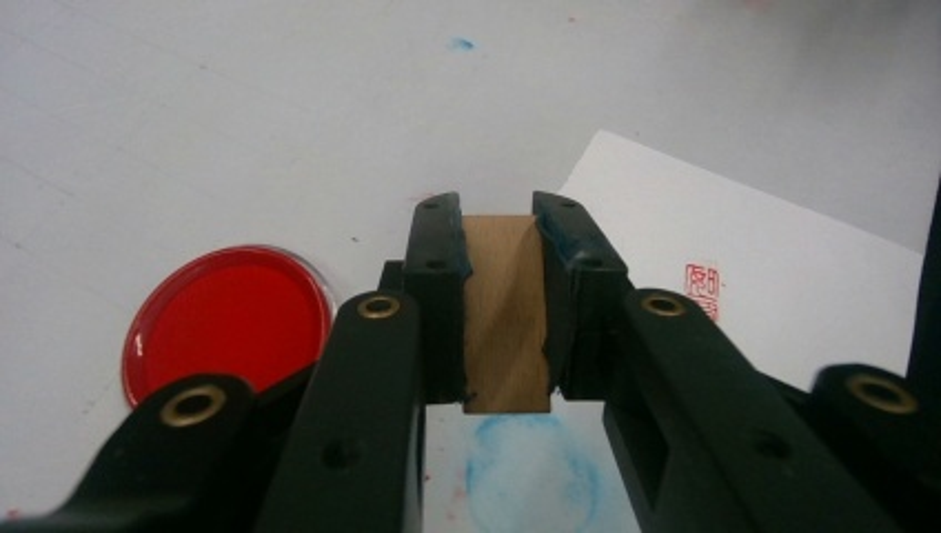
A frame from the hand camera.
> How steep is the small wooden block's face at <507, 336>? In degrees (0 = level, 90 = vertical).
11 degrees
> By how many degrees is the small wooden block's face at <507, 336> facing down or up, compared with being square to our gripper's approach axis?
32 degrees up
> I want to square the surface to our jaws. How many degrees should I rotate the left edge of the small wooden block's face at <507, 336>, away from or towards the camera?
Turn it 3 degrees away from the camera
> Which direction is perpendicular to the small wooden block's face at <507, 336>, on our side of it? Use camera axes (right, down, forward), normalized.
(0.04, -0.25, -0.97)
